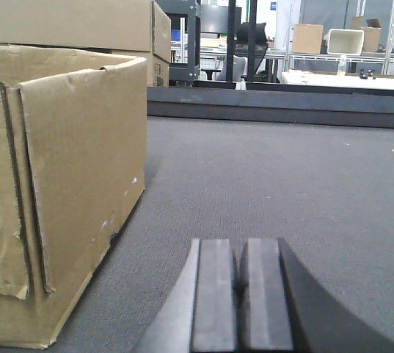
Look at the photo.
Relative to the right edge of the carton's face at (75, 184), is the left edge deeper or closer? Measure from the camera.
Closer.
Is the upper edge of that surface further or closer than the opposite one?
Closer.
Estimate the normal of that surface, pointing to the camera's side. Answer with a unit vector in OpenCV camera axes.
x=0.99, y=0.10, z=-0.09
